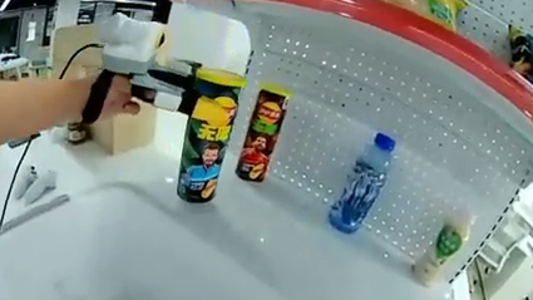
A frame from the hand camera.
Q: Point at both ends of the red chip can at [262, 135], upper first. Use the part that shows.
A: [274, 90] and [249, 180]
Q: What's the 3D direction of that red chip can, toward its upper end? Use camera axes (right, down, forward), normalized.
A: (0.26, -0.90, -0.35)
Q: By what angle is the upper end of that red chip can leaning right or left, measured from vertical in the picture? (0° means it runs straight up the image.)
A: right by 15°
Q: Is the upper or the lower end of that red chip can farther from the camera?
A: the lower end
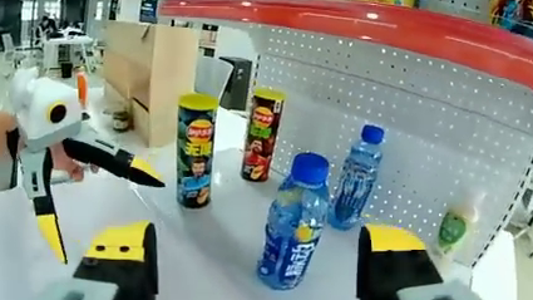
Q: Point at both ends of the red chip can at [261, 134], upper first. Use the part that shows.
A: [271, 88] and [251, 180]
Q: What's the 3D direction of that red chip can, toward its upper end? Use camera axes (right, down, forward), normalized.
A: (0.20, -0.89, -0.41)
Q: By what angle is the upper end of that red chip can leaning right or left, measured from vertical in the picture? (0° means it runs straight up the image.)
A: right by 12°
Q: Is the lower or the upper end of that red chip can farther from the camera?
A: the lower end
